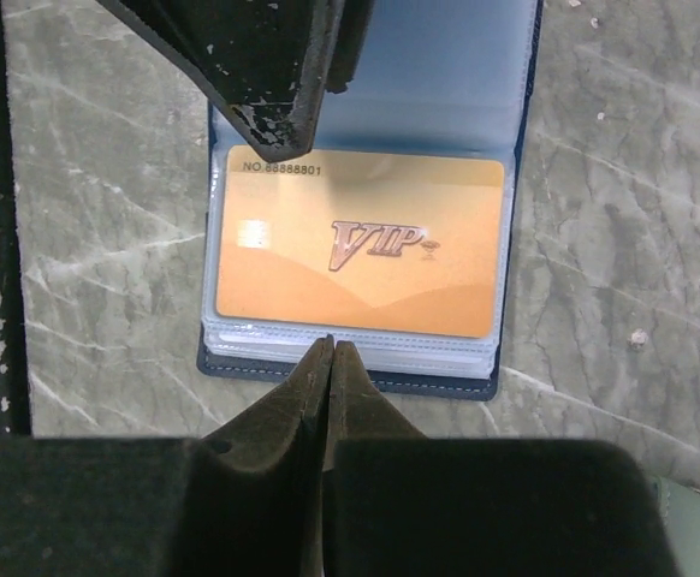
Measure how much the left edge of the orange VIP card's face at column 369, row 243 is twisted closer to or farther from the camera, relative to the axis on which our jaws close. Farther from the camera by 4 deg.
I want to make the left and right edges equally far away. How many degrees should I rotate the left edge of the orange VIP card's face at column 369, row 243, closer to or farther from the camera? Turn it closer to the camera by 3 deg.
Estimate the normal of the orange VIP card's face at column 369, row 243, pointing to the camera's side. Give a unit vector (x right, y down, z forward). x=-0.09, y=0.05, z=-0.99
